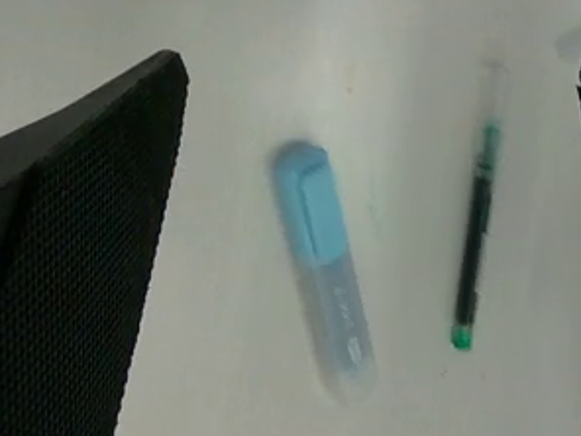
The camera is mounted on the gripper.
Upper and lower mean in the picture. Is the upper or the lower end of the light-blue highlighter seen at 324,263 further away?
The lower end
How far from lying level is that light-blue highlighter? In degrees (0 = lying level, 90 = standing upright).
5 deg
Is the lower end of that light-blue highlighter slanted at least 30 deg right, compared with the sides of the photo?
No
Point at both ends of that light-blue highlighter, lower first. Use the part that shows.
357,397 and 294,142
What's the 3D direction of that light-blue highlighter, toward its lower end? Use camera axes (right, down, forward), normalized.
(0.22, 0.79, 0.57)
